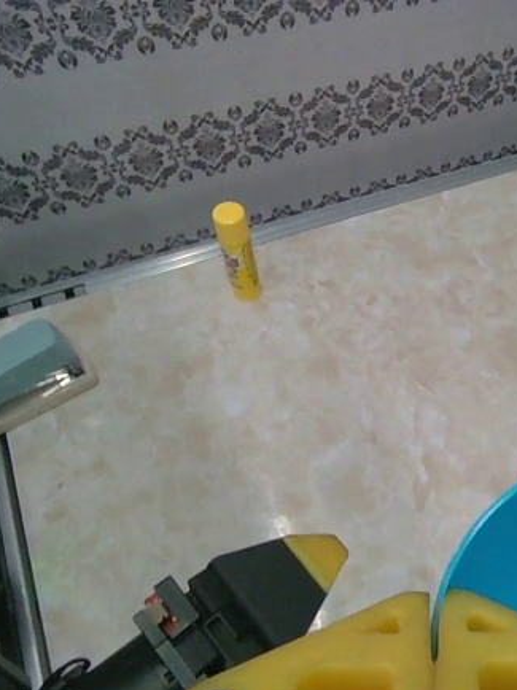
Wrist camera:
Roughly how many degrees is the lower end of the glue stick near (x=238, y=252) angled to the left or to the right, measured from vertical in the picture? 15° to the right
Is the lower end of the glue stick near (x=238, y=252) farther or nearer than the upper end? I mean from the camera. farther
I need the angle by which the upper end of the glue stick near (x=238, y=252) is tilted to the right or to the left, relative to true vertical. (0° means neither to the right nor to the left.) 0°
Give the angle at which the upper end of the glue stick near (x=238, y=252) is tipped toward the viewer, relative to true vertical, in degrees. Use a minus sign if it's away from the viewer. -1
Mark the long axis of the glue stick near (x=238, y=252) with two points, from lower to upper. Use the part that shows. (x=251, y=302) and (x=224, y=201)
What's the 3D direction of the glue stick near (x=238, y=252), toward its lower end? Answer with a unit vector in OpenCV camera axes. (0.15, 0.57, 0.81)
